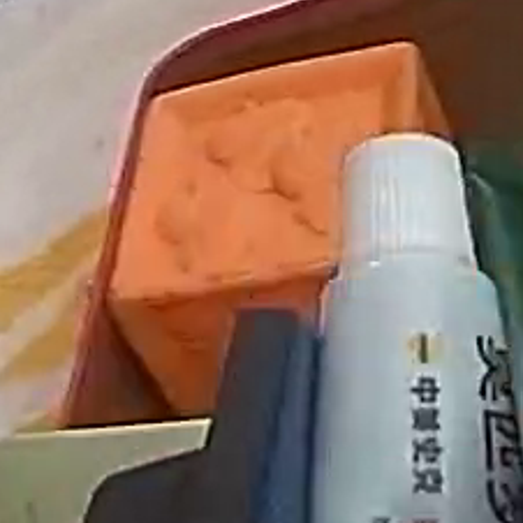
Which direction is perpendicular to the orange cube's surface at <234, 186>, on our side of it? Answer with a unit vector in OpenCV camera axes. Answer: x=-0.29, y=-0.62, z=-0.72
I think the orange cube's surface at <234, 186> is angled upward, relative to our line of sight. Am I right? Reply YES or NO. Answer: YES
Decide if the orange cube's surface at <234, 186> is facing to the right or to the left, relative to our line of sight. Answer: To the left.
